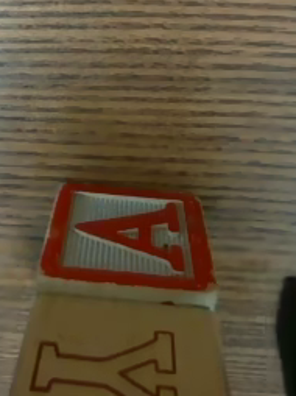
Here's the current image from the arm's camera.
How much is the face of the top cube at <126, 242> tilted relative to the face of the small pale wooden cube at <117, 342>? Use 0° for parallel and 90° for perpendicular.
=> 1 degree
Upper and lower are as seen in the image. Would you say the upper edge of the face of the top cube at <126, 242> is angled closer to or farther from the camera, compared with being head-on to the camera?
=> farther
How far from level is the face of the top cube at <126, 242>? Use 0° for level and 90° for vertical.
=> 89 degrees
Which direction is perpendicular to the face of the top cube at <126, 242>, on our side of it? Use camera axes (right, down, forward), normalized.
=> (0.10, -0.82, -0.56)
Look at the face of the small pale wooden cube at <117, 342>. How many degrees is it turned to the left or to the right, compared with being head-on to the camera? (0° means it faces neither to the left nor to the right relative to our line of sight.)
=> right by 5 degrees
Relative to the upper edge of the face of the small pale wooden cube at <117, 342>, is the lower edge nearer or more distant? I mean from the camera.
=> nearer
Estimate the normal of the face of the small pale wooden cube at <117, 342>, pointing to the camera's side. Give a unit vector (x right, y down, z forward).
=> (0.10, -0.81, -0.58)
